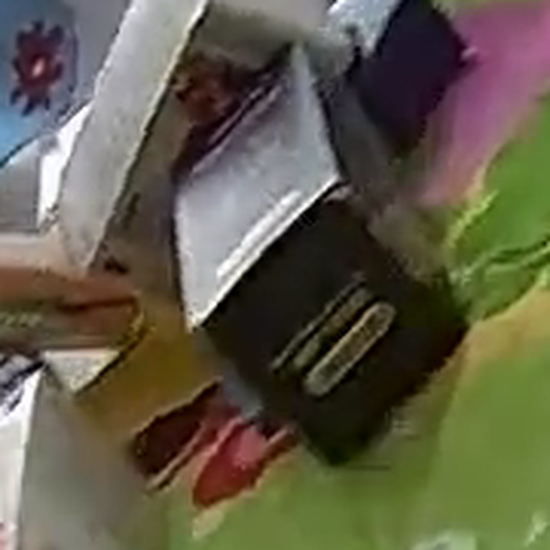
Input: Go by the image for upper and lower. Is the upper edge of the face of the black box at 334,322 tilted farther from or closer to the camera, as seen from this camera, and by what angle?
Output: Closer to the camera by 19°.
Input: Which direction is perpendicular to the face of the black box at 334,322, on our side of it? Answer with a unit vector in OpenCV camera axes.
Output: (-0.02, 0.31, -0.95)
